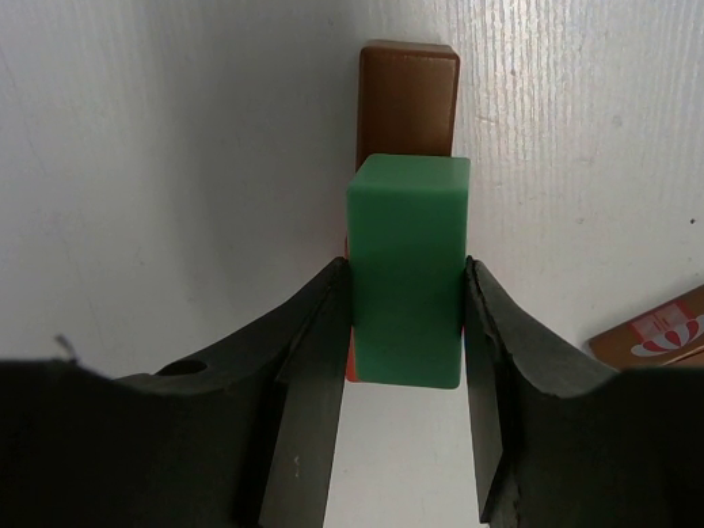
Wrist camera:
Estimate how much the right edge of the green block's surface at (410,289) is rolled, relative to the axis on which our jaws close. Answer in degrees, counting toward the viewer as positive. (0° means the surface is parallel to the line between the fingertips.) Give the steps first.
Normal (right, down, forward): [-0.20, 0.43, -0.88]
Line between the fingertips: [0.99, 0.02, -0.15]
Result: 4
